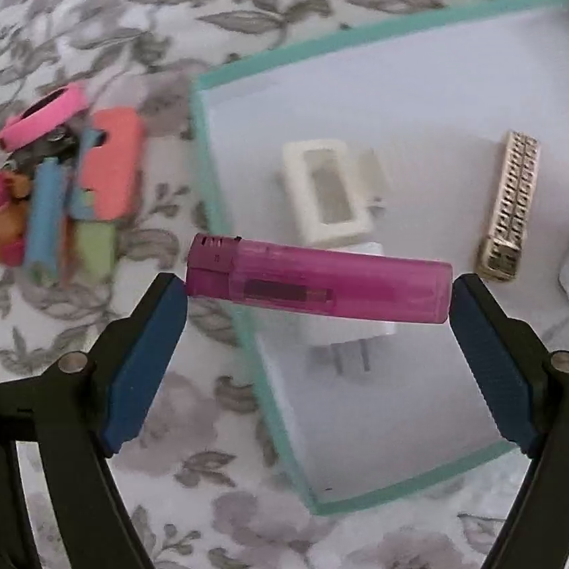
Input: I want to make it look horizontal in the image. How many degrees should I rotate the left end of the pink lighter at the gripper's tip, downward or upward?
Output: turn it 6° downward
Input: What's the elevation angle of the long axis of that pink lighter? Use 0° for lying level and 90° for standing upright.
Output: 4°
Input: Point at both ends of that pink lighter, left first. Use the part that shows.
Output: 186,264 and 450,294
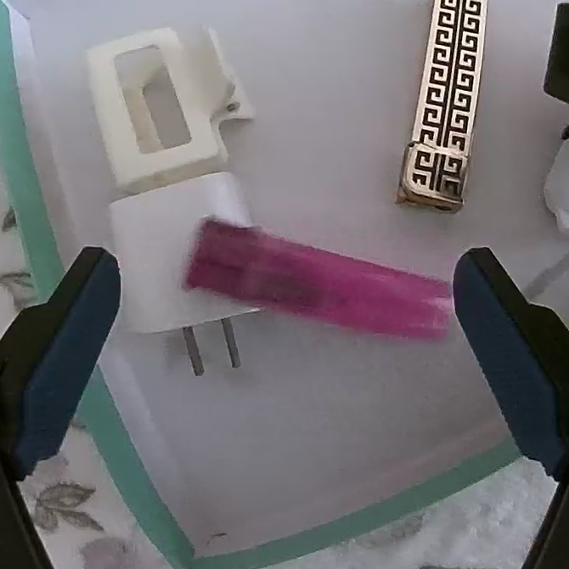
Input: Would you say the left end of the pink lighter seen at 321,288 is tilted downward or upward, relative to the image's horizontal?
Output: upward
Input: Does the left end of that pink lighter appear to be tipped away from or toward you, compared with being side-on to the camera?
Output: toward me
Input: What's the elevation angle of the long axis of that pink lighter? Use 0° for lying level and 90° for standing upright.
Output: 20°
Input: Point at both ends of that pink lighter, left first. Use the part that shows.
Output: 194,249 and 449,320
